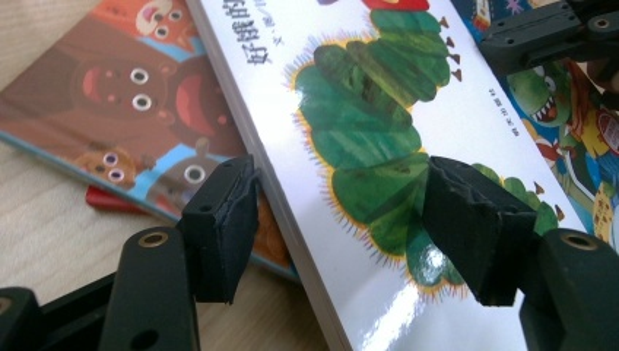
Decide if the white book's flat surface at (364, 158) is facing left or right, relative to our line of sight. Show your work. Normal (right, down, forward): (0.33, -0.31, -0.89)
Result: right
